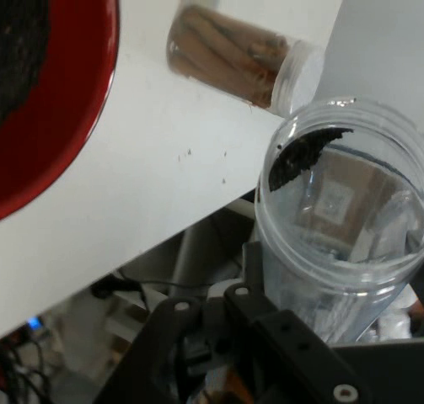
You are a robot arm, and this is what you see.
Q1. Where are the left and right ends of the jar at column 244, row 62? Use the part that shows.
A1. column 170, row 30 and column 315, row 92

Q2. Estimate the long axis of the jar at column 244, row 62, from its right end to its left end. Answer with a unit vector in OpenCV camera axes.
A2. x=-0.82, y=-0.44, z=0.36

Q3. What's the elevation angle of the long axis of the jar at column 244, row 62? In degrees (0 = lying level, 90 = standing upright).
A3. 86°

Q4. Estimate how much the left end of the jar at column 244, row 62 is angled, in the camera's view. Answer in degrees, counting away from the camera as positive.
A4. 25

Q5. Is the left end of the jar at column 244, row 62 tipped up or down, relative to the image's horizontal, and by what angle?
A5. 23° up

